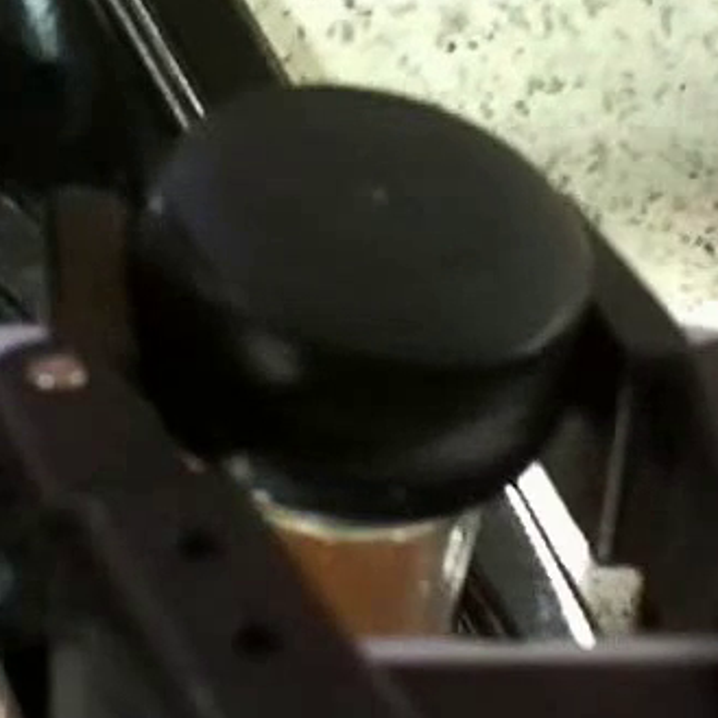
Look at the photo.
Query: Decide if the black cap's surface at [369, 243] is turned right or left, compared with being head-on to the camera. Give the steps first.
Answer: Normal (right, down, forward): [0.18, -0.70, -0.69]
Result: Right.
